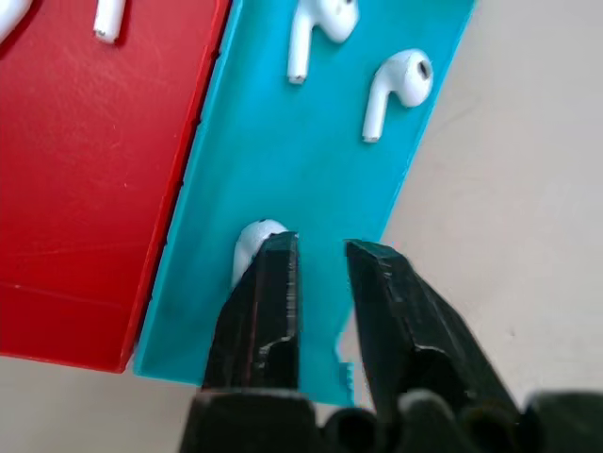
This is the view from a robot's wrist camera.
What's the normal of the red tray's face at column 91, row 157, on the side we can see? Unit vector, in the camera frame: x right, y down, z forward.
x=0.24, y=0.26, z=-0.93
